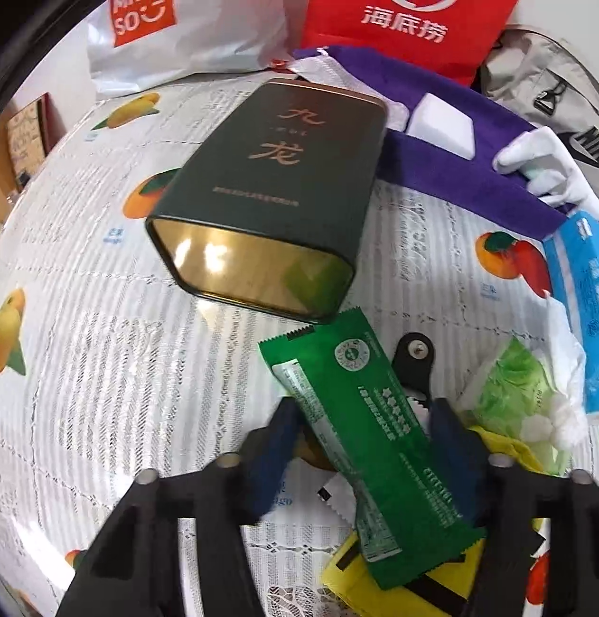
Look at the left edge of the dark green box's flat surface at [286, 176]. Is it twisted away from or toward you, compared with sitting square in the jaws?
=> Toward
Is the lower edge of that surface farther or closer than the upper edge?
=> Closer
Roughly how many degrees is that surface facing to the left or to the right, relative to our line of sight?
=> 4° right
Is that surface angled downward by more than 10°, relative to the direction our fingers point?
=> No
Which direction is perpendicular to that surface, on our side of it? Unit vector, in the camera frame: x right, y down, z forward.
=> x=0.07, y=-0.38, z=-0.92
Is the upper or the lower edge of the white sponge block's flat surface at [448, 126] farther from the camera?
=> Upper
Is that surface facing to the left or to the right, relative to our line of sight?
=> Right
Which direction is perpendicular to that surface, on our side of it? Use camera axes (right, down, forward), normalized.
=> x=0.15, y=-0.33, z=-0.93
